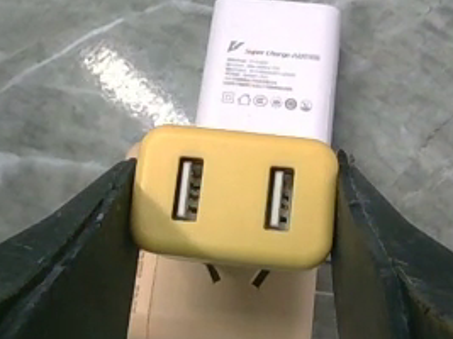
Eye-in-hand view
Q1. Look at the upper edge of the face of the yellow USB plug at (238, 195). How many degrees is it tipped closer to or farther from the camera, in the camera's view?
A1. Farther by 9°.

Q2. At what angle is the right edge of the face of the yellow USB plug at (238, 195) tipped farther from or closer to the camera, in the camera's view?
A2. Closer by 3°.

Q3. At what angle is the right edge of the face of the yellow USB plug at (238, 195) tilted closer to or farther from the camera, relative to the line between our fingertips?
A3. 0°.

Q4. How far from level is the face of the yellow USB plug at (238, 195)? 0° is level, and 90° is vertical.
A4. 3°.

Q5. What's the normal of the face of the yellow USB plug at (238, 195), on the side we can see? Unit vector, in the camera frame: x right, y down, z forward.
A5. x=-0.06, y=-0.19, z=-0.98

